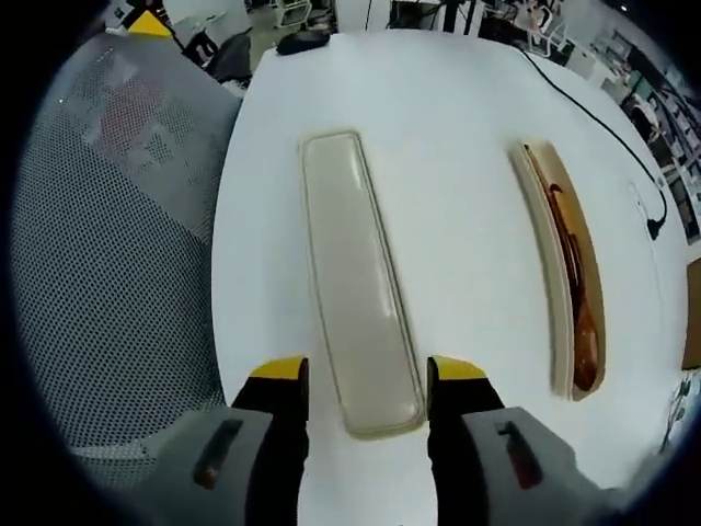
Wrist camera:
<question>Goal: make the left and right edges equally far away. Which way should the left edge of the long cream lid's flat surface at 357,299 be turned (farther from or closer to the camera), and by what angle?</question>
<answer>turn it closer to the camera by 4°</answer>
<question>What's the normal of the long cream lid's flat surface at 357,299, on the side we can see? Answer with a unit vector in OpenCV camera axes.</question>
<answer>(-0.11, -0.29, -0.95)</answer>
